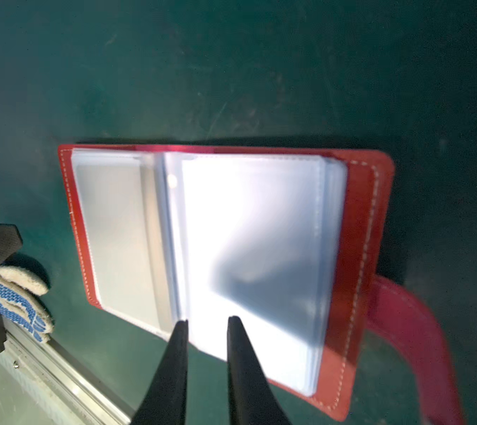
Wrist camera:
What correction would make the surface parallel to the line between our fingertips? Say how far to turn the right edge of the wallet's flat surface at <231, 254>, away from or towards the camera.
turn it 27 degrees away from the camera

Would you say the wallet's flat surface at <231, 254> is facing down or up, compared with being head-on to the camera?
down

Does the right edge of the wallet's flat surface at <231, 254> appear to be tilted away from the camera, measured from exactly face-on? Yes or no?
no

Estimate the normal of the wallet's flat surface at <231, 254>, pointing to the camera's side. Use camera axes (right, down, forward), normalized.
[-0.31, 0.32, -0.90]

